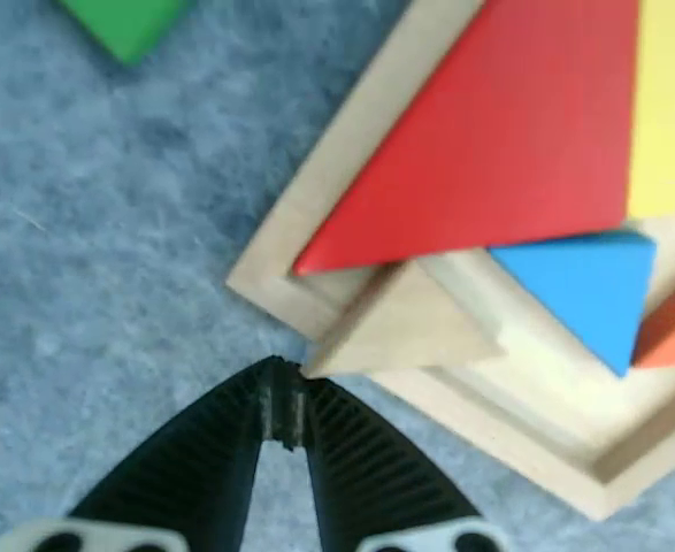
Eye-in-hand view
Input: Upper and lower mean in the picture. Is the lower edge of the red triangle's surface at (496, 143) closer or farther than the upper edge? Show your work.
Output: Normal (right, down, forward): [0.00, 0.41, -0.91]
Result: farther
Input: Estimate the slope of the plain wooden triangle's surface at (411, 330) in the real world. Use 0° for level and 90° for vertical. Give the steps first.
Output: Normal (right, down, forward): [0.19, 0.39, -0.90]
Up: [0.01, 0.42, -0.91]
Result: 11 degrees
